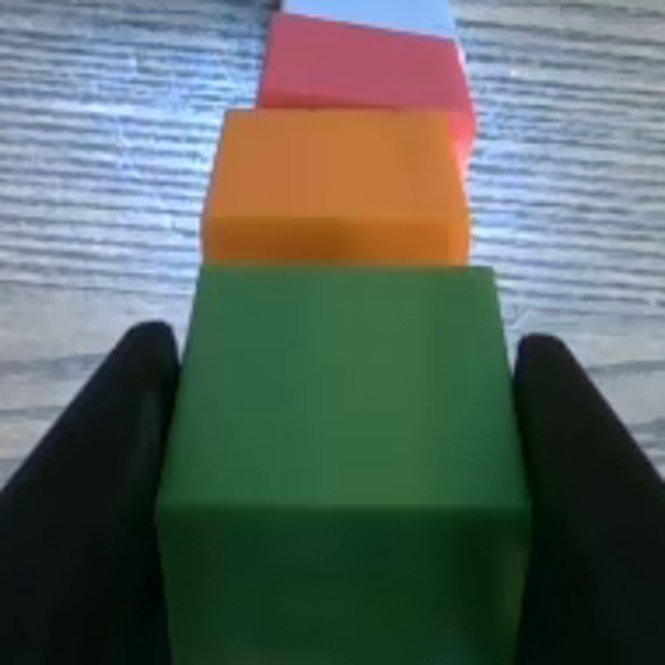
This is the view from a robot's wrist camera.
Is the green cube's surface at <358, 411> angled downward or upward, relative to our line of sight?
upward

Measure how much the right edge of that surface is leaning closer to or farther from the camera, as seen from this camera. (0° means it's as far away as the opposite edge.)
3 deg farther from the camera

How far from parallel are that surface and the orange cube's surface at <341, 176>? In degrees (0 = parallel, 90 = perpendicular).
4 deg

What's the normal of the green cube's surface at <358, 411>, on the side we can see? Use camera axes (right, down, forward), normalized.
x=0.02, y=-0.71, z=-0.71

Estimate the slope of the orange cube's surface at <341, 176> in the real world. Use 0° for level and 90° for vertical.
82 deg

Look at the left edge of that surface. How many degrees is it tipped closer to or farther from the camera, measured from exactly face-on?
6 deg closer to the camera

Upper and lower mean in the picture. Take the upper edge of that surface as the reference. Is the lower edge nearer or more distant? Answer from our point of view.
nearer

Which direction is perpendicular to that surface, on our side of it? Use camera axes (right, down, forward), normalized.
x=0.05, y=-0.75, z=-0.66

